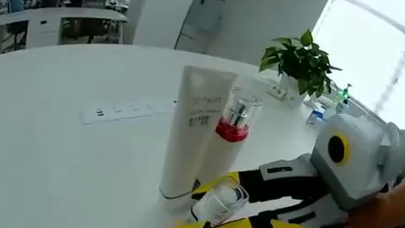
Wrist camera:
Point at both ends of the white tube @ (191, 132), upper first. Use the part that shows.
(212, 66) and (173, 200)
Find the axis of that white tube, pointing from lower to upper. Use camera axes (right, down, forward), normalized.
(0.28, -0.90, -0.34)
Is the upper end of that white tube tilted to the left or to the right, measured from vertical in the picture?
to the right
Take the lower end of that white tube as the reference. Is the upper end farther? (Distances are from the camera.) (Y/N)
N
